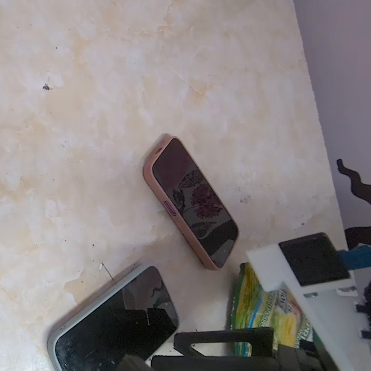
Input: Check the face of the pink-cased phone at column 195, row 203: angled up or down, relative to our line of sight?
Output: up
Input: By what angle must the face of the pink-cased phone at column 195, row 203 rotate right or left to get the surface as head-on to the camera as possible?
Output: turn it 57° left
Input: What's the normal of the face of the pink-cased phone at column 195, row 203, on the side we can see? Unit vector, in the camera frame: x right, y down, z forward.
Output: [0.81, -0.21, -0.55]
